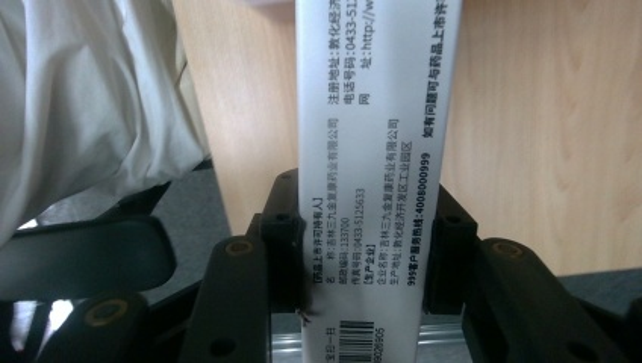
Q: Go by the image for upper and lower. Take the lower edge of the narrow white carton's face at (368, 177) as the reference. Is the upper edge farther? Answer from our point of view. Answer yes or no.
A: no
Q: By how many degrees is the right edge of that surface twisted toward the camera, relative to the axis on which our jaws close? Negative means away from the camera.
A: 3
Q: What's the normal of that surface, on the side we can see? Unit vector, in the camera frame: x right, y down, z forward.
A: [-0.04, 0.31, -0.95]
